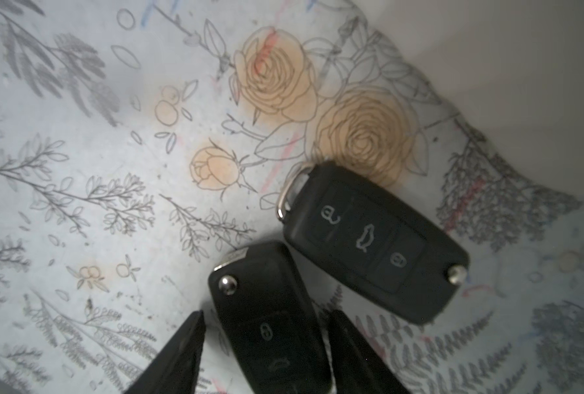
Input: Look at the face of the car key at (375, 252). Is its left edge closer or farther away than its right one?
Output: Closer
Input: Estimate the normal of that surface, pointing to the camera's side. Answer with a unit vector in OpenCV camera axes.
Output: (0.10, 0.18, -0.98)
